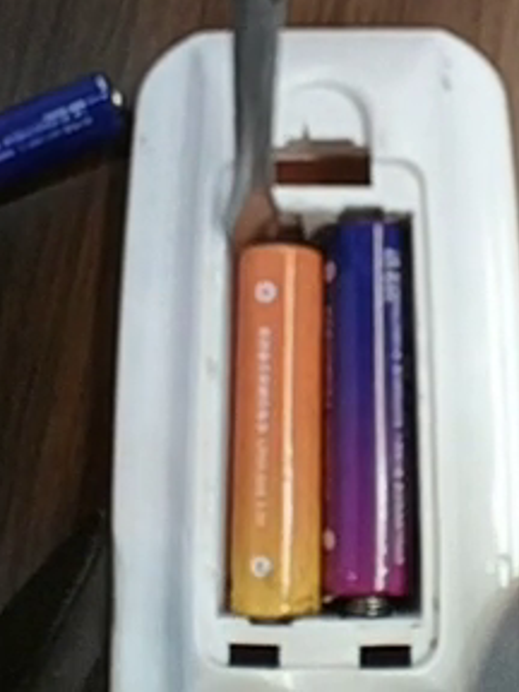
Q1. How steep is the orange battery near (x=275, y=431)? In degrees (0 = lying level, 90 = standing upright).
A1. 6 deg

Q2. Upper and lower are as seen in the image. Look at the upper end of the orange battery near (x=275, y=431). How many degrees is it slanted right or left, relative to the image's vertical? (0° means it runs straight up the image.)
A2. Right by 1 deg

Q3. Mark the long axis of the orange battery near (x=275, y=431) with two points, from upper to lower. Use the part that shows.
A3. (x=279, y=243) and (x=273, y=619)

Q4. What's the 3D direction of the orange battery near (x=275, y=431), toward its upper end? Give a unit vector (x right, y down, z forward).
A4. [0.03, -0.99, 0.17]

